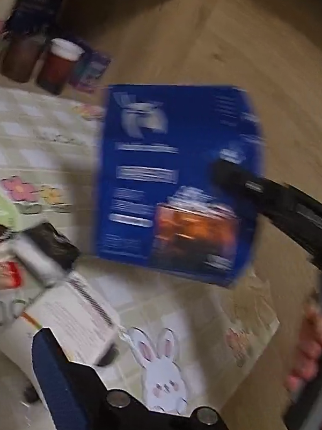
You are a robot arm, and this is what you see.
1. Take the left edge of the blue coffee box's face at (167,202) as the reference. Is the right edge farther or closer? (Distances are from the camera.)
closer
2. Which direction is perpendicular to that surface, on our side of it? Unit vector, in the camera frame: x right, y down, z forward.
x=-0.19, y=-0.10, z=-0.98
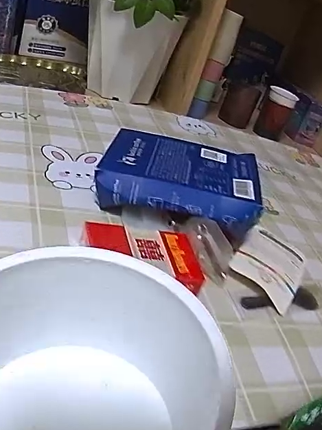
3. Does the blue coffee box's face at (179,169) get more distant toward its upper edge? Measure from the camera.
yep
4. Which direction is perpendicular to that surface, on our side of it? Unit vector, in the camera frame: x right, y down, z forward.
x=0.18, y=-0.84, z=-0.52
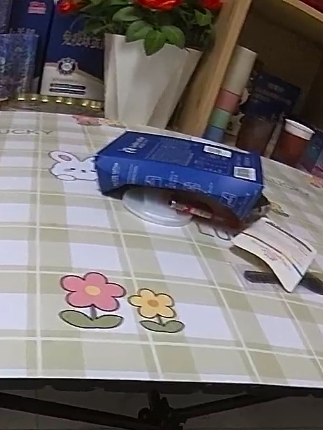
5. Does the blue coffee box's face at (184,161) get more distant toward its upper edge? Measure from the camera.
yep
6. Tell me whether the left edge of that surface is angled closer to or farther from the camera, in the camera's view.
closer
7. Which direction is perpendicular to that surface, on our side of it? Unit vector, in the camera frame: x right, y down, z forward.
x=0.12, y=-0.90, z=-0.43
